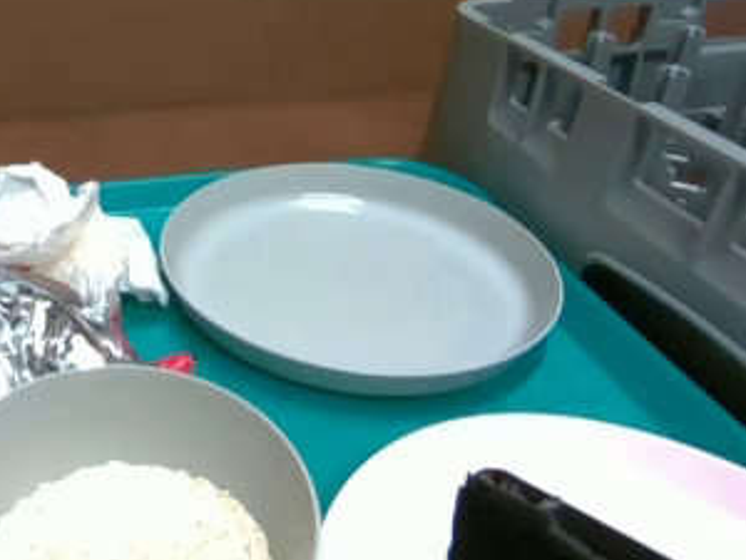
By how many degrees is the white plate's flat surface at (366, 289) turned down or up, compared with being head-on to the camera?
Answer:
54° up
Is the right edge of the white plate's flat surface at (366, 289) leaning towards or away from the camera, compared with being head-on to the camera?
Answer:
Away
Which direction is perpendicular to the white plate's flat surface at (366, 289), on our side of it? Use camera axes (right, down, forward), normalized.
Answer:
(0.16, -0.80, -0.58)
